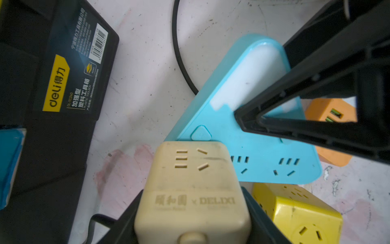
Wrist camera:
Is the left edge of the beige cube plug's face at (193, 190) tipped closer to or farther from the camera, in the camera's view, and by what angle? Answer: 2° closer
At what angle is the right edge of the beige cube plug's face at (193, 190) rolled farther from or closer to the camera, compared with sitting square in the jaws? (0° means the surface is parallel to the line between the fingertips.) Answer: 1° farther
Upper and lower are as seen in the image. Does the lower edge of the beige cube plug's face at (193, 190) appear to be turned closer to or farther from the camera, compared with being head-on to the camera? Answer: closer
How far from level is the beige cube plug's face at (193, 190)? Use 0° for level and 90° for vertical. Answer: 60°
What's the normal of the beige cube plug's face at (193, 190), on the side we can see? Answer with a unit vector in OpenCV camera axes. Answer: (0.03, -0.87, -0.49)
